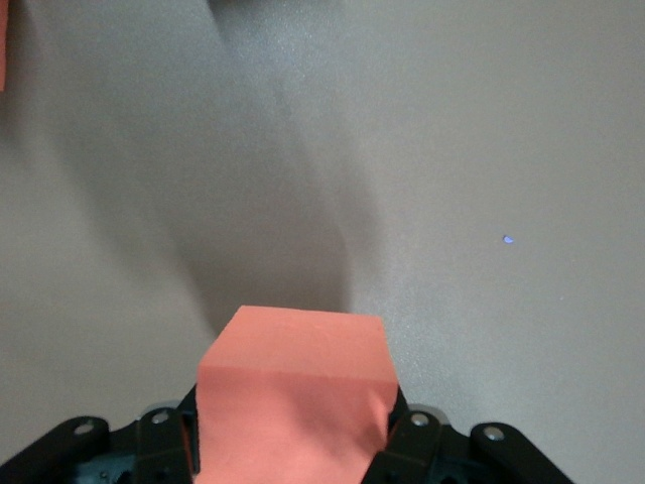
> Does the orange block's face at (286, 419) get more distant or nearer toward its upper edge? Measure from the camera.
Nearer
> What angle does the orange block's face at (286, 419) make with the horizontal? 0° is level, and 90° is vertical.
3 deg
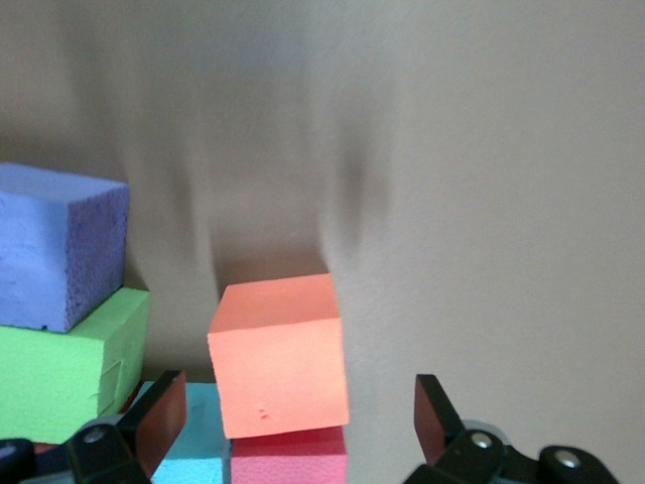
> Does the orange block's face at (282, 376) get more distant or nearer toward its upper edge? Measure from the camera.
Nearer
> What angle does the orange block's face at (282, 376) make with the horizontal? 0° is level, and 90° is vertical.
2 deg
